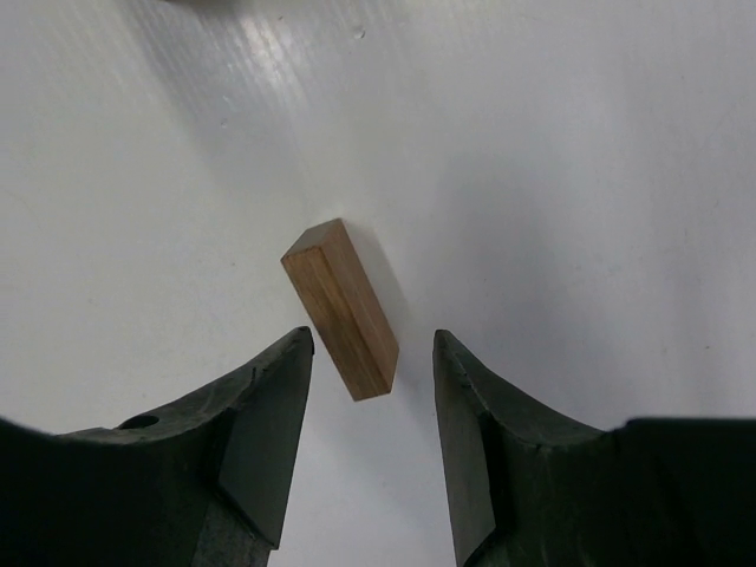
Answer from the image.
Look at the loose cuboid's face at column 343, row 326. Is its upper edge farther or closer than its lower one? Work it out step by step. Normal (right, down, forward): [-0.12, 0.44, -0.89]
Result: closer
